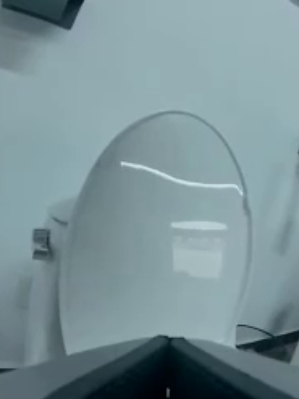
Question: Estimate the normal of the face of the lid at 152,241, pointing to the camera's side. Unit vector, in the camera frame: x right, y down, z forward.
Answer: x=0.47, y=-0.05, z=-0.88

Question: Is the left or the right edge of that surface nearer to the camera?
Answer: left

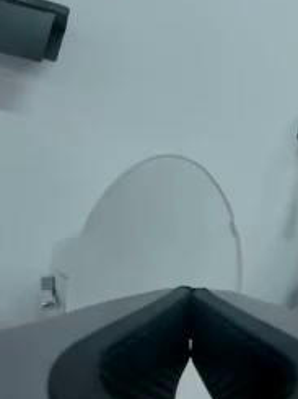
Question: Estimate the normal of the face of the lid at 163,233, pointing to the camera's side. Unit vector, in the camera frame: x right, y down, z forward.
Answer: x=0.40, y=0.02, z=-0.91

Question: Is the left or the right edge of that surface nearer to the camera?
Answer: left

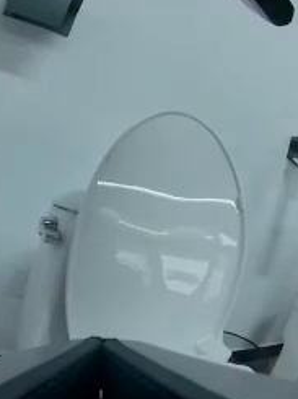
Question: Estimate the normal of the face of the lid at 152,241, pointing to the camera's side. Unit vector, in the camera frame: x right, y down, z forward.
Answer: x=0.54, y=-0.05, z=-0.84

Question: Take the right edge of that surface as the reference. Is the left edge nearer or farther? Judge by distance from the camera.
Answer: nearer

